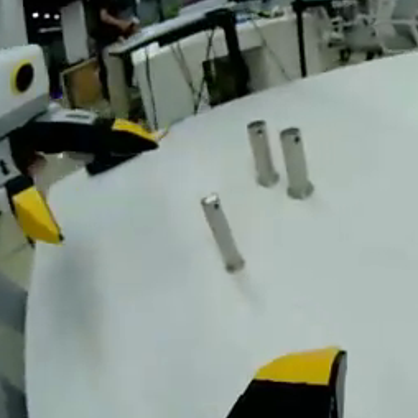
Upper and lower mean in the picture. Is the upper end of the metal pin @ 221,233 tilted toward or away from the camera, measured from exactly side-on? Toward.
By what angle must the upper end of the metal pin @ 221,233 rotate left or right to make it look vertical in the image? Turn it right by 21 deg.
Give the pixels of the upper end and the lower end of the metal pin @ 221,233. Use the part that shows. 207,195 and 237,270
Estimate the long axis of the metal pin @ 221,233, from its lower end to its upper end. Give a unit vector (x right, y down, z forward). [-0.31, -0.81, -0.50]
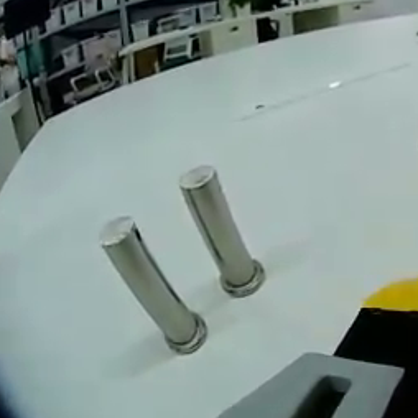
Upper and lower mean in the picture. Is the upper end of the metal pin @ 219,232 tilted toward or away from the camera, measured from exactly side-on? Toward.
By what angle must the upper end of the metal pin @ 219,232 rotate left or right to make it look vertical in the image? Turn it right by 25 deg.
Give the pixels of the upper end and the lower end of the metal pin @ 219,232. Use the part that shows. 193,169 and 251,293
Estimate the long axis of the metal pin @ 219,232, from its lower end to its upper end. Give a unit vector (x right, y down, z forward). [-0.35, -0.80, -0.48]
